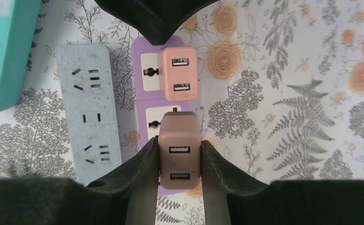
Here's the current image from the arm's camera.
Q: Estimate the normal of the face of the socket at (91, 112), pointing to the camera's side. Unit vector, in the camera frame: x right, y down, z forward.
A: (0.20, 0.21, -0.96)
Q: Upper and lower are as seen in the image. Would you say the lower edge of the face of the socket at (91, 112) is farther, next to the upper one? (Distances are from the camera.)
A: yes
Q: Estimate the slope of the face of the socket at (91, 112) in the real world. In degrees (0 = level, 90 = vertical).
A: 0°
